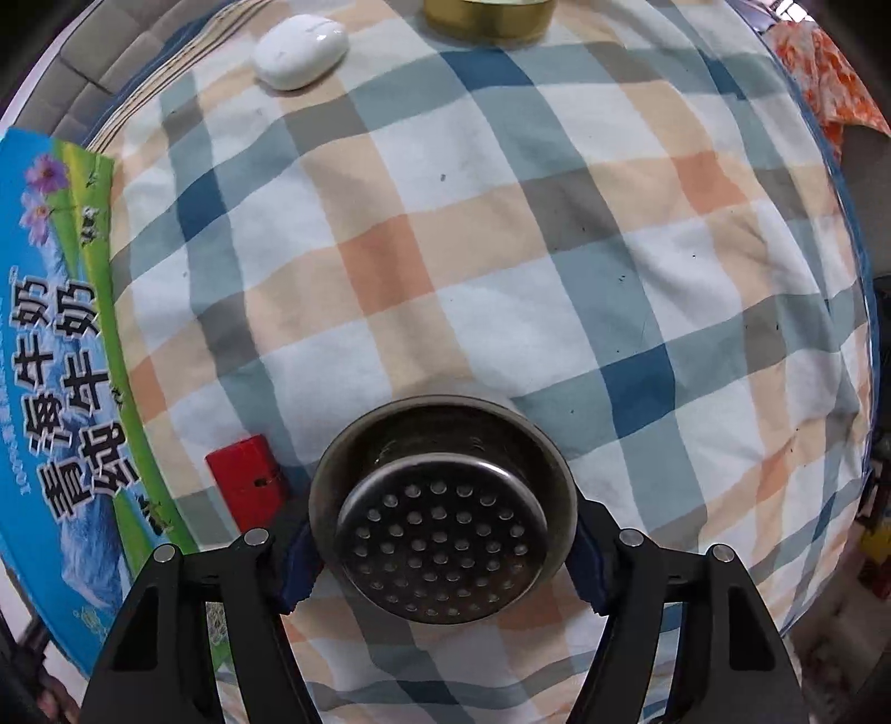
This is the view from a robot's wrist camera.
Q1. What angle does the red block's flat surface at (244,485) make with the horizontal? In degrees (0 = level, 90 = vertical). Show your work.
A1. Normal (right, down, forward): (-0.05, 0.02, -1.00)
Up: (-0.07, 0.09, -0.99)
Result: 4°.

